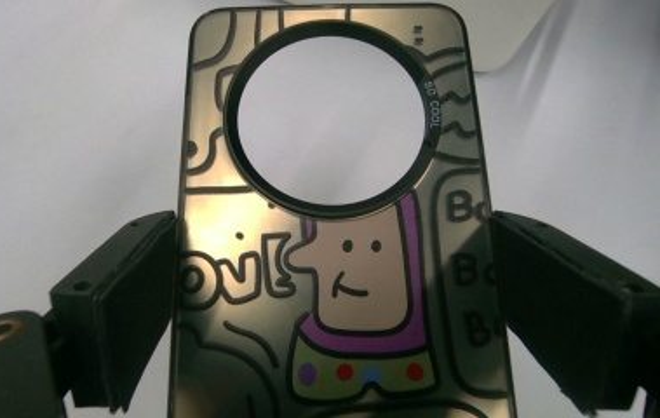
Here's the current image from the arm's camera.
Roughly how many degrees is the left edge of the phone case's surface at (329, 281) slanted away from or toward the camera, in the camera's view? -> 4° toward the camera.
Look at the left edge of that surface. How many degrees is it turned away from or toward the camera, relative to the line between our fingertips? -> 1° away from the camera.
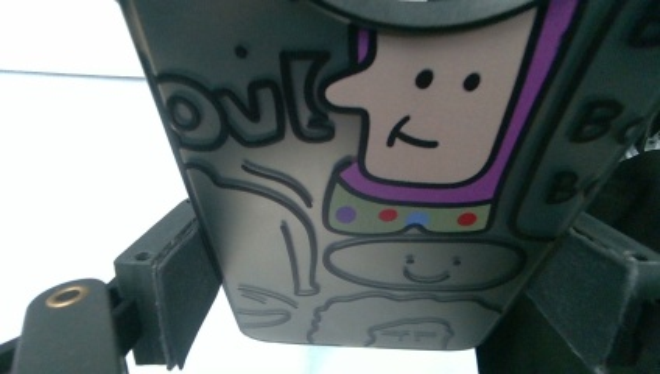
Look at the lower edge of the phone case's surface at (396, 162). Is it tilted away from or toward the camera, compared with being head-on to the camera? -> Away from the camera.
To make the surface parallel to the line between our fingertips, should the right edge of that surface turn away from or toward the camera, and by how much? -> Turn it 3° away from the camera.
